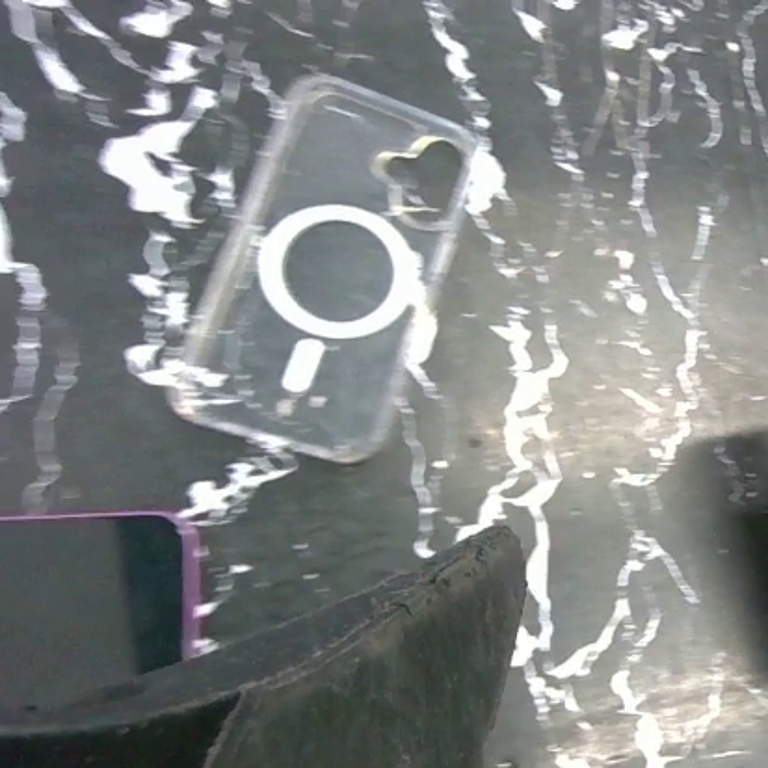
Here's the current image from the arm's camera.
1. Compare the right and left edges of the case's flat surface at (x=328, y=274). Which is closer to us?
The right edge.
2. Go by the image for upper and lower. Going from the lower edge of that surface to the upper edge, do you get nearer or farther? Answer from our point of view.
Farther.
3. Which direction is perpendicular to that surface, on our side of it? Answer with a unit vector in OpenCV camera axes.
[-0.11, -0.19, -0.98]
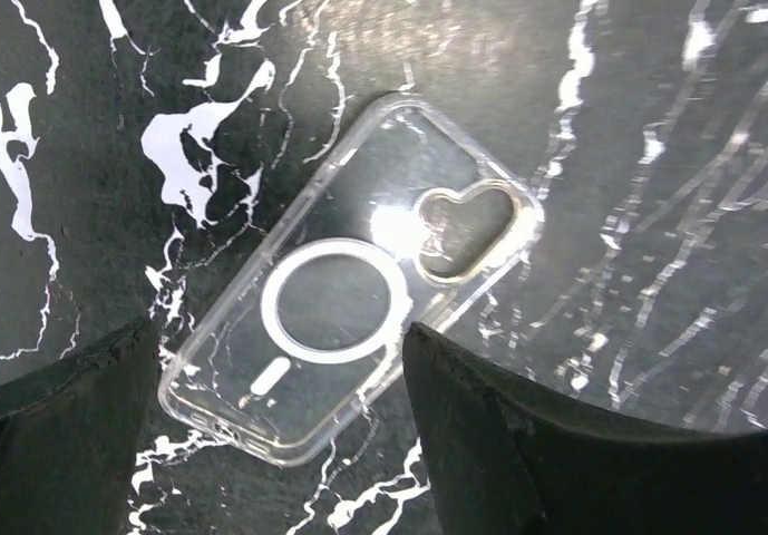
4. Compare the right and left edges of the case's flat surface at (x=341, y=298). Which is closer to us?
The left edge.
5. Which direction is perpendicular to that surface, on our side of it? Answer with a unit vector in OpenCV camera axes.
[0.25, 0.45, -0.86]
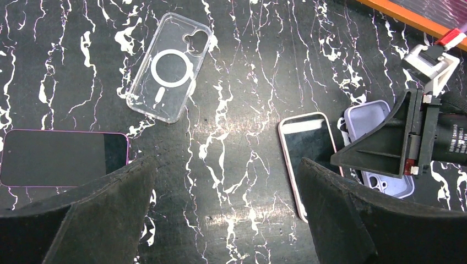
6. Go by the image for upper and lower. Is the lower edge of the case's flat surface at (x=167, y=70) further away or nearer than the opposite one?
Nearer.
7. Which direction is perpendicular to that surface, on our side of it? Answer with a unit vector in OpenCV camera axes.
[0.15, -0.13, -0.98]
